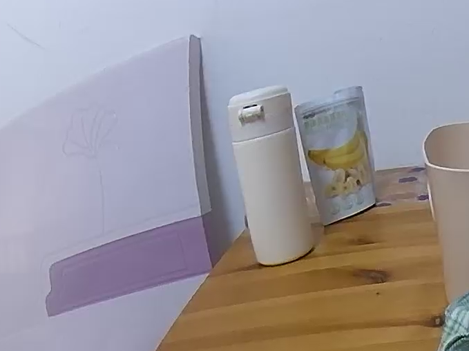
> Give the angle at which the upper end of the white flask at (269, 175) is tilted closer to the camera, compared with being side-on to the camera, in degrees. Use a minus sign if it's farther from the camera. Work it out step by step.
Ends: upper (257, 89); lower (286, 262)
Axis, lower to upper (right, down, forward): [-0.23, -0.95, -0.20]
Result: 13
